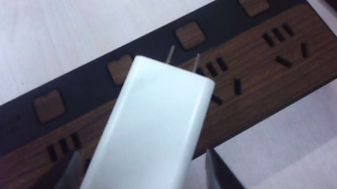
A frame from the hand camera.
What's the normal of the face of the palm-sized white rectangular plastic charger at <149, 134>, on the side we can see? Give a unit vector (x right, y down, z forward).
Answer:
(-0.07, -0.21, -0.97)
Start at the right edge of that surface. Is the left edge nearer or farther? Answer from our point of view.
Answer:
Farther.
